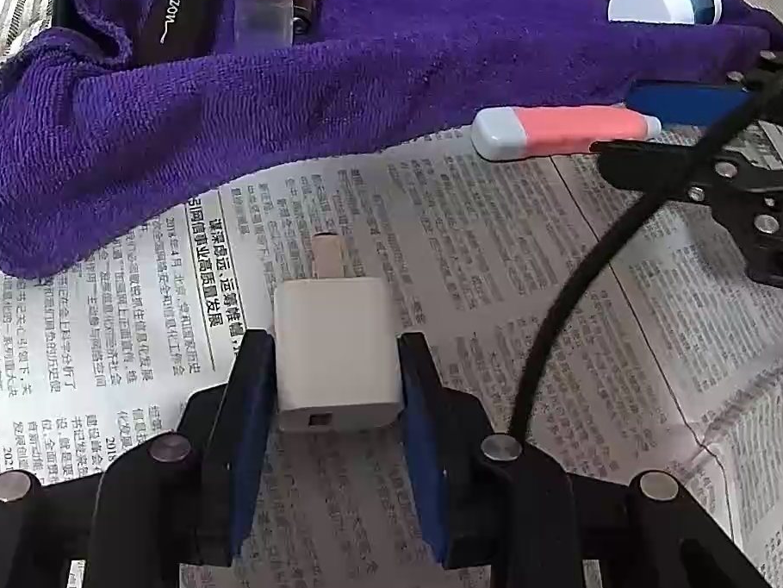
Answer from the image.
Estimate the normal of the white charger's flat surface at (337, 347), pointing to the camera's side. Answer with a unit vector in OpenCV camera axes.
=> x=0.20, y=-0.36, z=-0.91
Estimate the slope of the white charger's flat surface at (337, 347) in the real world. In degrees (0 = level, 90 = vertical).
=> 5°
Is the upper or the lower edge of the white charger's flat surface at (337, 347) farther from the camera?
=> Upper
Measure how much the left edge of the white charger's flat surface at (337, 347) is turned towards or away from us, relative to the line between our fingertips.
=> 5° towards
